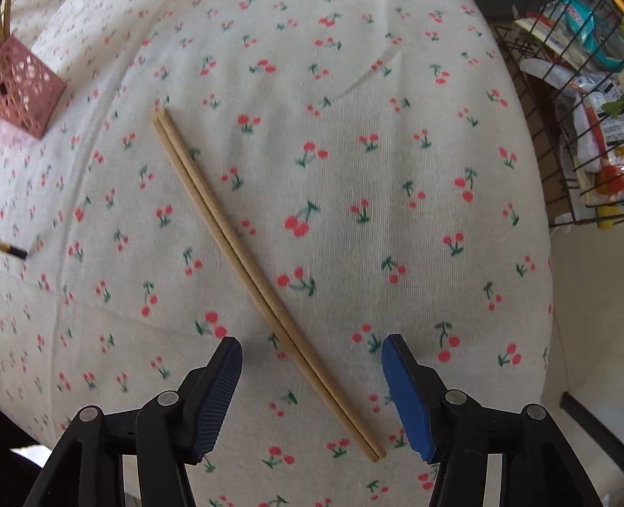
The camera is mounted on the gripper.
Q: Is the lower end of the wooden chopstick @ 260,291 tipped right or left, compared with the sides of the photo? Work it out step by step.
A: Ends: lower 381,457; upper 157,113
Result: right
